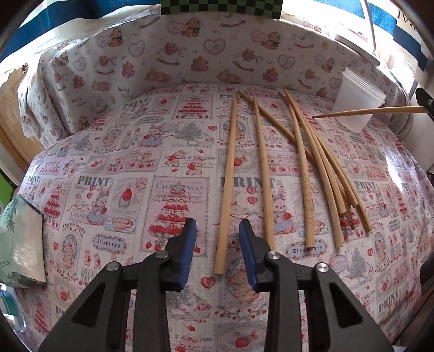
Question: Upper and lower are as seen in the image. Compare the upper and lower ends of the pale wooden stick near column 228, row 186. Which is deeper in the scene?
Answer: upper

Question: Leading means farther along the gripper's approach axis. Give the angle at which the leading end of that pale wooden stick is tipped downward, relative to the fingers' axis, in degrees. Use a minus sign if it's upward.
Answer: -42

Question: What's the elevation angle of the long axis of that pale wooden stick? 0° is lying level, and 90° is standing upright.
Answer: 0 deg

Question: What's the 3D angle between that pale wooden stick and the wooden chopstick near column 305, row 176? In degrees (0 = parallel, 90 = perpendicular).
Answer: 4 deg

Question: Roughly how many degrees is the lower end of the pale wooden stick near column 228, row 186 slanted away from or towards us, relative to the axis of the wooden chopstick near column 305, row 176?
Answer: towards by 3 deg

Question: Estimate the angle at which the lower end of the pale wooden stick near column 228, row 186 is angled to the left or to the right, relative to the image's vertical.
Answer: left by 5 deg

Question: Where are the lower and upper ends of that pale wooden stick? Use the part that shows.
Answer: column 219, row 274 and column 235, row 97

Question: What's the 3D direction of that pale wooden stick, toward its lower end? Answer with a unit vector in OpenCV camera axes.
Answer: [-0.11, 0.81, -0.57]

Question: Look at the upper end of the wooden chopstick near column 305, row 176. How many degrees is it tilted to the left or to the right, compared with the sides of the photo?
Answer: left by 7 deg

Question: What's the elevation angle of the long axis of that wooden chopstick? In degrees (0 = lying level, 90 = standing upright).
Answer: 3 deg

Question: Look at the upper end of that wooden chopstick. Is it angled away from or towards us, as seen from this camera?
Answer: away

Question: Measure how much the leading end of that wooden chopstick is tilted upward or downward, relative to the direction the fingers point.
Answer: up by 44 deg

